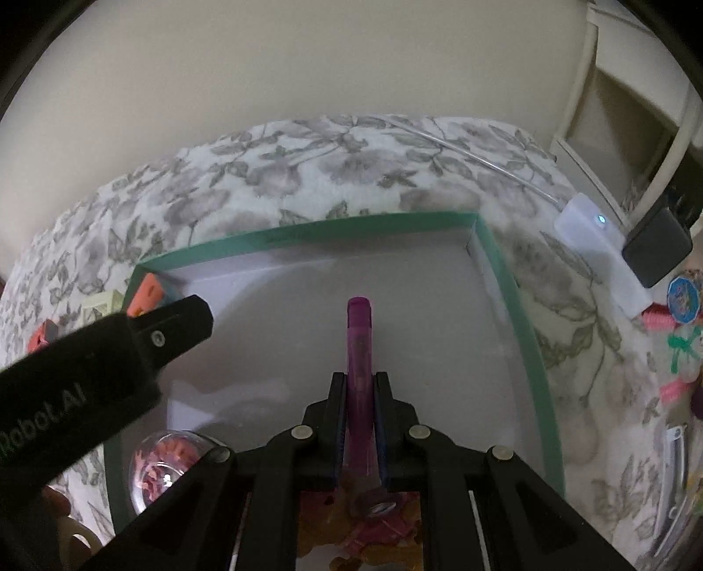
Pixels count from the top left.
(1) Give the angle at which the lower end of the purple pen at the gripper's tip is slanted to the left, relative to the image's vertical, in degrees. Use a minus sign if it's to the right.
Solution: 0
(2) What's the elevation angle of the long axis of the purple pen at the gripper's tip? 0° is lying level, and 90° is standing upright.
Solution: 2 degrees.
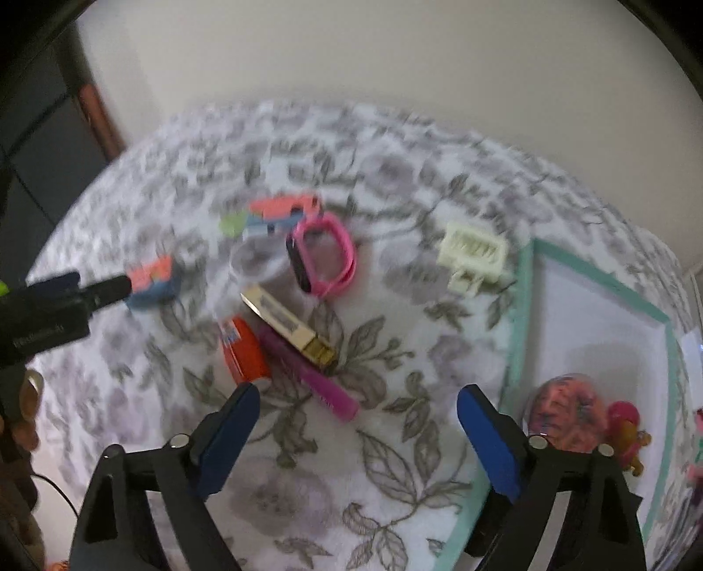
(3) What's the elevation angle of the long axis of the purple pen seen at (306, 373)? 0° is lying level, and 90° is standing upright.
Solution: 4 degrees.
